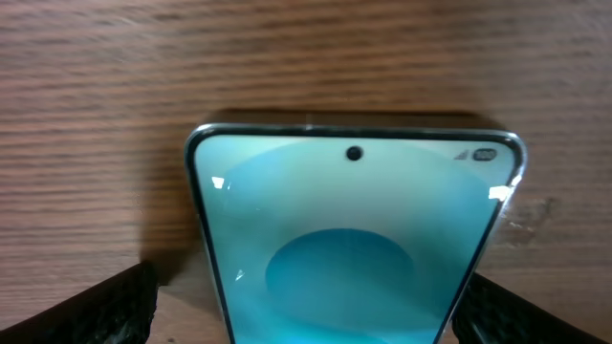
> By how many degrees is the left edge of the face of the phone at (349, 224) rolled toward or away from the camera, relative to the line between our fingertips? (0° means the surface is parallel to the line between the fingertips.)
away from the camera by 1°
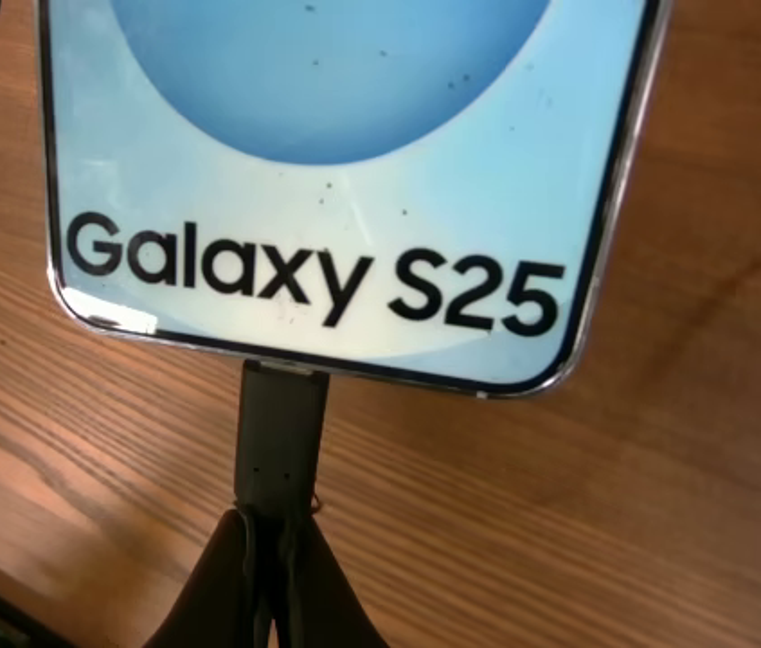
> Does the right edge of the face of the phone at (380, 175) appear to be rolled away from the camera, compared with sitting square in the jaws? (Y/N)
N
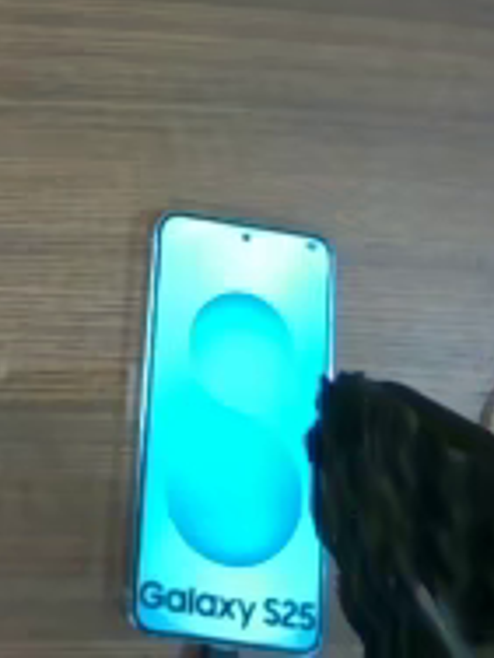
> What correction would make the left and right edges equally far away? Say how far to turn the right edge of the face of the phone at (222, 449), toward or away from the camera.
turn it toward the camera by 26°
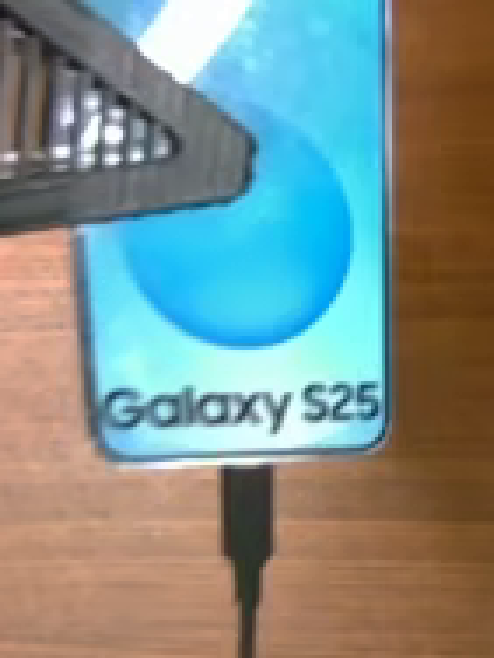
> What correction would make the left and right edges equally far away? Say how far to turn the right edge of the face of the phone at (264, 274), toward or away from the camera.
turn it away from the camera by 12°
